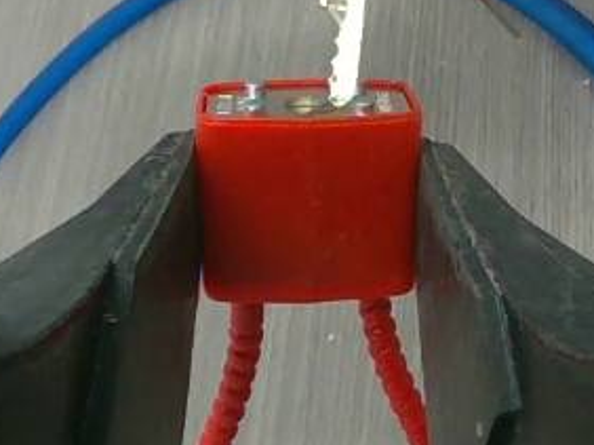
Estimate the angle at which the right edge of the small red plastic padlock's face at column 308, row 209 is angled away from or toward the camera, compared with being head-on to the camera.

0 degrees

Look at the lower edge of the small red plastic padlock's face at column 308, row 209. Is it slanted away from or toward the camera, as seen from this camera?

Away

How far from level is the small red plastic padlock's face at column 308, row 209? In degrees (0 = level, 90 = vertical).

55 degrees

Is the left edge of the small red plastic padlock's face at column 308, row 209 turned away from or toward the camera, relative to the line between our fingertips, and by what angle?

Toward by 1 degree

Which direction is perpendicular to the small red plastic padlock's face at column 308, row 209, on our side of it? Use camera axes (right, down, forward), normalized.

x=-0.01, y=0.41, z=-0.91

